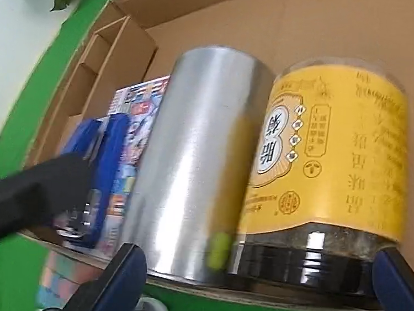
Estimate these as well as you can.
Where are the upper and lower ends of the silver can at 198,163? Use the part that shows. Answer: 233,49 and 167,278
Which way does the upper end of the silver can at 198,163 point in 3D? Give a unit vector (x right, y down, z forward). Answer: x=0.25, y=-0.89, z=0.38
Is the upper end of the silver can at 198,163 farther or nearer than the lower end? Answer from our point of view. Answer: farther
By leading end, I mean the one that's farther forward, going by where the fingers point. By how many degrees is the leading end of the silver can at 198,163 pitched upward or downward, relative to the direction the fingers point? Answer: upward by 50 degrees
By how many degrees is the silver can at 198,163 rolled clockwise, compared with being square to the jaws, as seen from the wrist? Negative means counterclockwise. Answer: 15
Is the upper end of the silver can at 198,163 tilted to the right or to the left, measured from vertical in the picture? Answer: to the right
